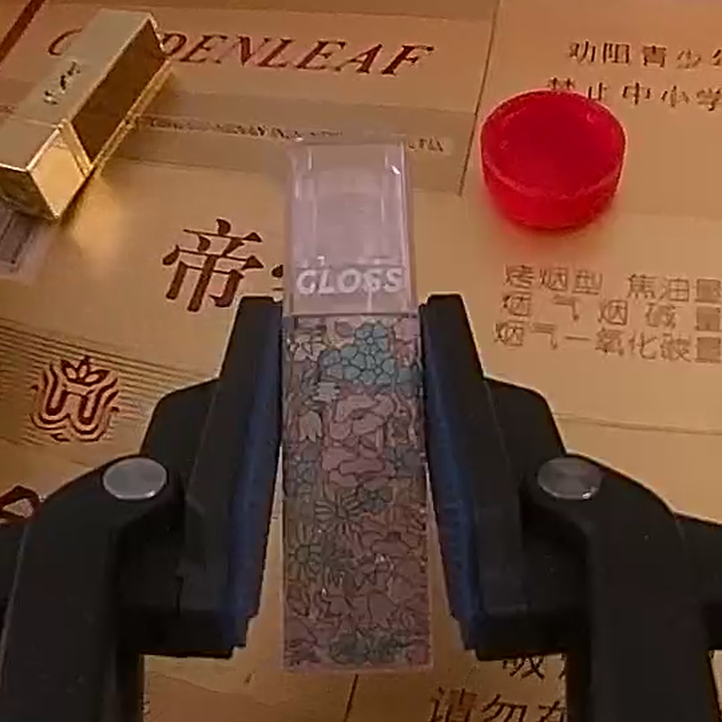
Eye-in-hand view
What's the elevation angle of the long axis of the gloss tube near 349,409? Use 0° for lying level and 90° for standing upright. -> 8°
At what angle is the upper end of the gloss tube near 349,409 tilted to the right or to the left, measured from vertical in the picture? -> 2° left
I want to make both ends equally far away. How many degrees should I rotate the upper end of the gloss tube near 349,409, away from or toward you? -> Turn it 16° toward me
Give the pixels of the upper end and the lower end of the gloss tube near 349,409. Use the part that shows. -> 340,141 and 360,673
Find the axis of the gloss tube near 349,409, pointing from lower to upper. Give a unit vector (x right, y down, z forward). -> (-0.04, -0.95, 0.31)
